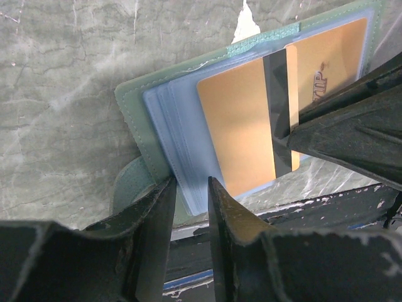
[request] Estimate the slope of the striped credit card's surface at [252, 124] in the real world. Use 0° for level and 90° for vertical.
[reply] 4 deg
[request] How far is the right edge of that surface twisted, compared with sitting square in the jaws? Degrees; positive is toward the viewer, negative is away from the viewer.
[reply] -19
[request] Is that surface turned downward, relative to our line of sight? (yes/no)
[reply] yes
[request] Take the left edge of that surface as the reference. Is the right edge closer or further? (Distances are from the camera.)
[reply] further
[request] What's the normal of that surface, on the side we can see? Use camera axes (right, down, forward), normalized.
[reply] x=0.32, y=0.47, z=-0.82
